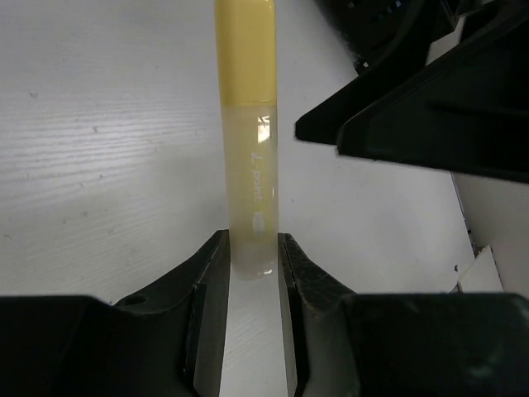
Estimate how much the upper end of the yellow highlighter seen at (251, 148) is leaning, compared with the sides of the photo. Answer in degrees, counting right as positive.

-2

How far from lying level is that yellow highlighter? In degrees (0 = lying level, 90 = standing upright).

23°

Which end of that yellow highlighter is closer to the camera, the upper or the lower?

Upper

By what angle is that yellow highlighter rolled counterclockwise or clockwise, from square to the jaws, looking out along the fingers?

1° counterclockwise

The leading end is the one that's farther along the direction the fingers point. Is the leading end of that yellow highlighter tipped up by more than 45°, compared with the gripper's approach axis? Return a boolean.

True

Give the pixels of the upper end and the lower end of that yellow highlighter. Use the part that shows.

(246, 0) and (256, 278)

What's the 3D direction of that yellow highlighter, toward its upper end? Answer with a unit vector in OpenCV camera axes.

[-0.02, -0.95, -0.31]

